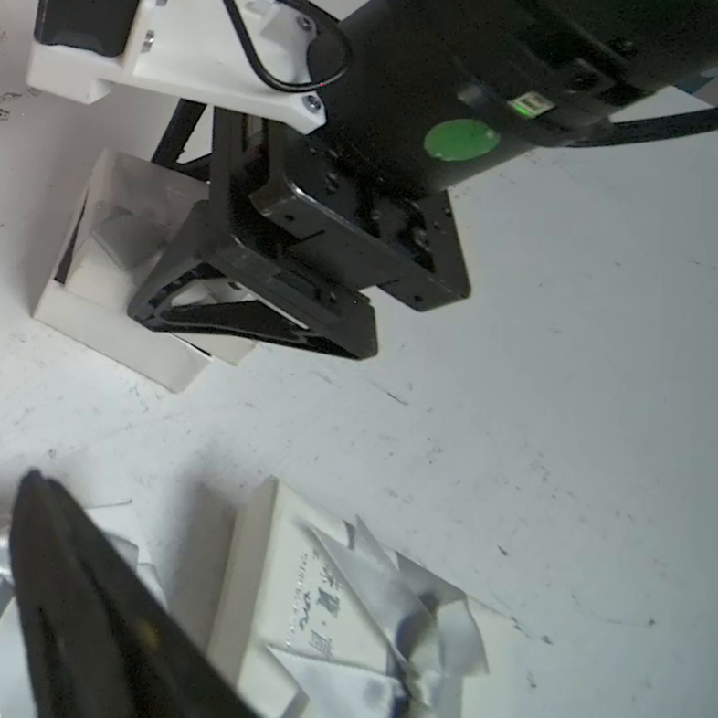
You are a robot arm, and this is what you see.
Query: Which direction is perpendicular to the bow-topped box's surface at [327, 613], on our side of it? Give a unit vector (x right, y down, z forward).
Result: x=0.45, y=-0.51, z=-0.74
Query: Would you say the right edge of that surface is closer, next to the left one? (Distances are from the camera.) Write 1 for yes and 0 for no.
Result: 0
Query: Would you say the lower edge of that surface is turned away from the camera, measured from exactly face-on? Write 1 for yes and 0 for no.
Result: 0
